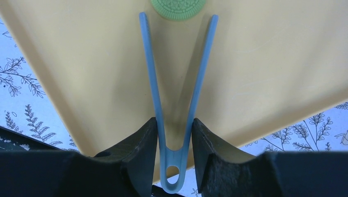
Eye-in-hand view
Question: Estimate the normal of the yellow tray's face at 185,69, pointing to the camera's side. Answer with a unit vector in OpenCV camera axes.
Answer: [-0.01, 0.16, -0.99]

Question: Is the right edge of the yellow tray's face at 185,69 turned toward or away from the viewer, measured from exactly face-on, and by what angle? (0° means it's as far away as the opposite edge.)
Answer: away by 3 deg

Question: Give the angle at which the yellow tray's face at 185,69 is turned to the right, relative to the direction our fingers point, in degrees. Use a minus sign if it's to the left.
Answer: 1

